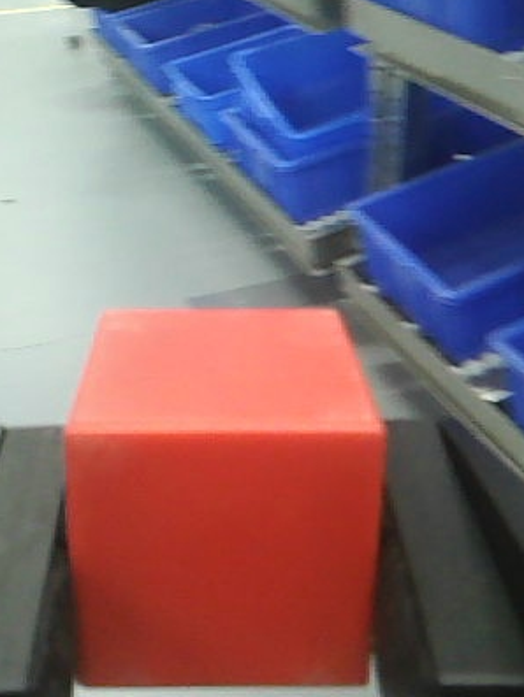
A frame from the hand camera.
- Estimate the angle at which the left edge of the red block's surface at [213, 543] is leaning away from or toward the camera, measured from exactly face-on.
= 3 deg toward the camera
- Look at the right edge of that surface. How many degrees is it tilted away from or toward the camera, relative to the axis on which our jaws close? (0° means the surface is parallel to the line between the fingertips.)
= 2 deg away from the camera
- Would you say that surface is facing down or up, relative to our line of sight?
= down
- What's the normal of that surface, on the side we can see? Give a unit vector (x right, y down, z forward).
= (0.09, 0.44, -0.89)
